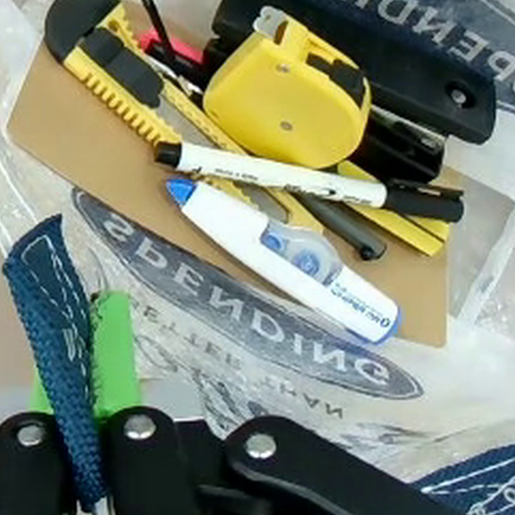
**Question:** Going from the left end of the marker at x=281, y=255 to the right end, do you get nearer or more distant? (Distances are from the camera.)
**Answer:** More distant

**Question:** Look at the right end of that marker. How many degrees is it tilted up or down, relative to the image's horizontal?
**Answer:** 33 deg down

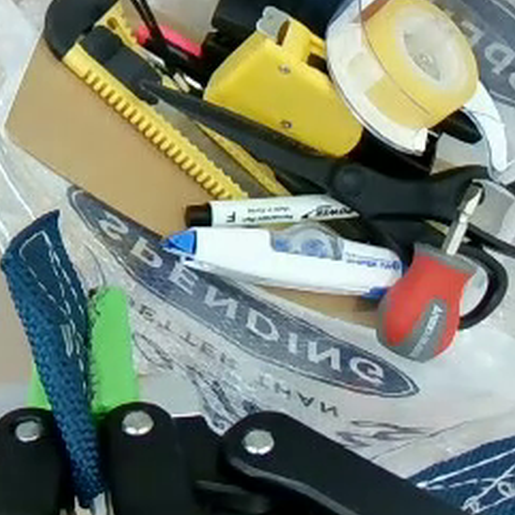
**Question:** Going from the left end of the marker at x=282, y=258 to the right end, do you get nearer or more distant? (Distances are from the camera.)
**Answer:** More distant

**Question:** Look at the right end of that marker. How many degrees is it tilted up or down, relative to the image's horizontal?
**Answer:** 6 deg down

